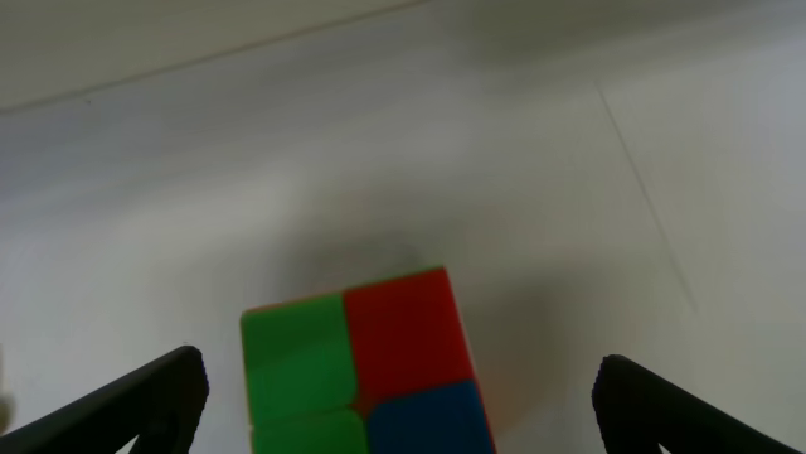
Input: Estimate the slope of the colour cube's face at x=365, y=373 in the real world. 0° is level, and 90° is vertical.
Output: 1 degree
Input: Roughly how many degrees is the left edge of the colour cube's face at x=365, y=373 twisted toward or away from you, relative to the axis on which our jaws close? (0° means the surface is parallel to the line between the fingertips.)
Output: away by 3 degrees
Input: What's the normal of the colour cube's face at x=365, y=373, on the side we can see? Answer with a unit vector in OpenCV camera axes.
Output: [-0.05, -0.30, -0.95]
